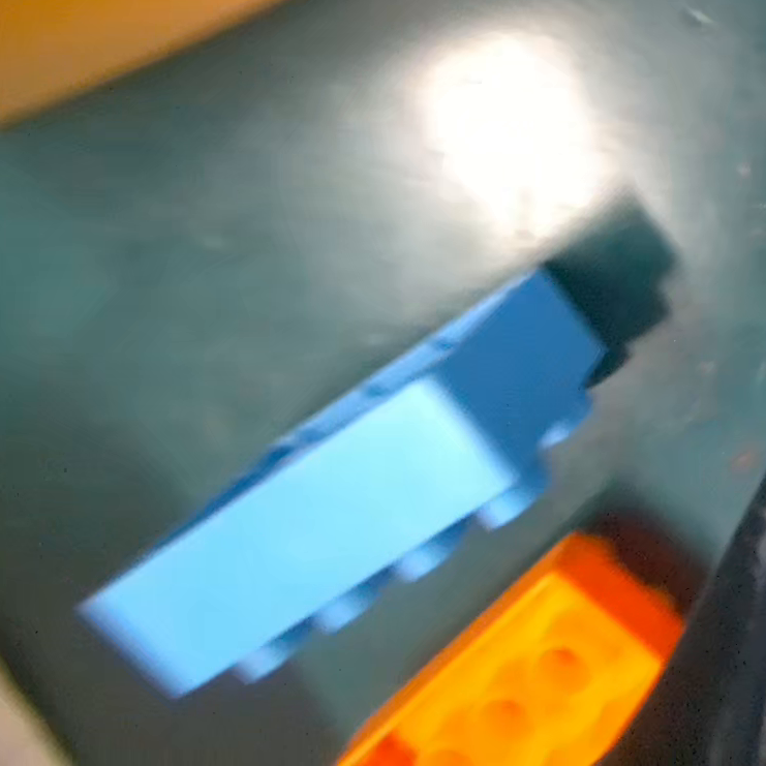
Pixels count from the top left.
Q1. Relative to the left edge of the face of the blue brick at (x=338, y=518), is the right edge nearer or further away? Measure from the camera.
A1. Nearer.

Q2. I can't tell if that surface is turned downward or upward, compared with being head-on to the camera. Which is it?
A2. Downward.

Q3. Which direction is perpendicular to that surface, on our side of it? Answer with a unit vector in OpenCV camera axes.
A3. (-0.46, 0.56, -0.69)

